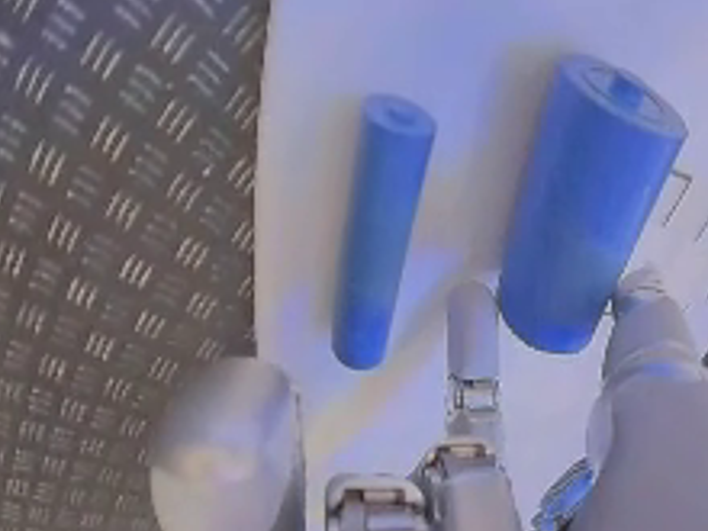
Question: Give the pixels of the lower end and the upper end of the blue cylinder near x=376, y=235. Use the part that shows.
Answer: x=354, y=368 and x=406, y=101

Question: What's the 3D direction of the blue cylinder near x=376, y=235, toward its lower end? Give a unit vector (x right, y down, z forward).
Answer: (-0.14, 0.79, 0.60)

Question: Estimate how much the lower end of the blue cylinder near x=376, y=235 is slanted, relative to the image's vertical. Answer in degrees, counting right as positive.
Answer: -11

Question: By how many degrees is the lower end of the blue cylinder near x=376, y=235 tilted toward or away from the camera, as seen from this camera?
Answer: away by 35°

